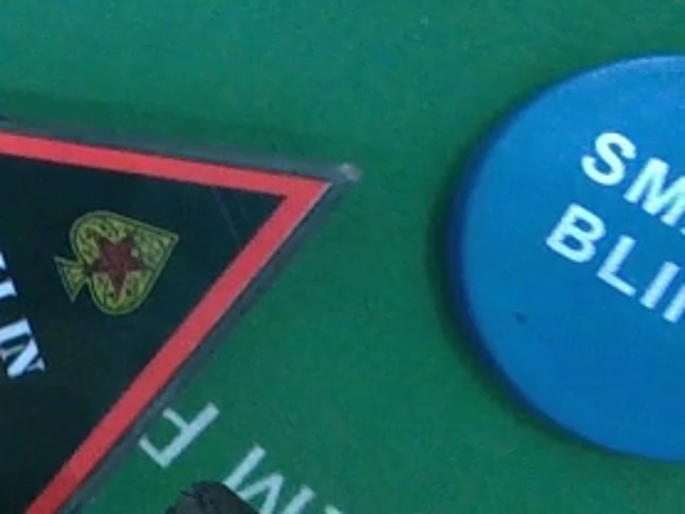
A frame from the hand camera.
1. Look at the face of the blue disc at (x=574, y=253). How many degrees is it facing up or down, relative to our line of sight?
0 degrees
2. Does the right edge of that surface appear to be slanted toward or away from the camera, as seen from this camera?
away
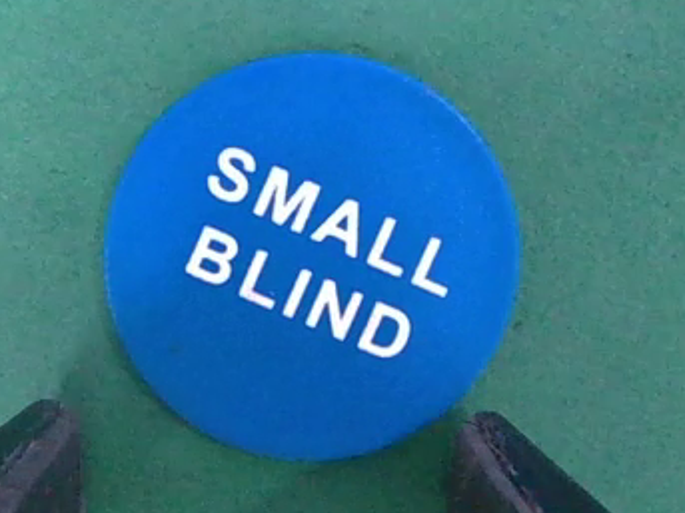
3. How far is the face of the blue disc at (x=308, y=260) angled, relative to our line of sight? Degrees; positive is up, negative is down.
-9
